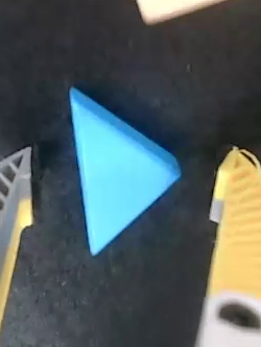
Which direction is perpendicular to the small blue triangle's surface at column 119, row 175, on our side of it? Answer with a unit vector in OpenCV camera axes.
[0.12, 0.56, -0.82]
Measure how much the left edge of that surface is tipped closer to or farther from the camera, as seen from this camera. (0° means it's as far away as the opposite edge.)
Closer by 7 deg
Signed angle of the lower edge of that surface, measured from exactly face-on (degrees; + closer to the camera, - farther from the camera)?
-35
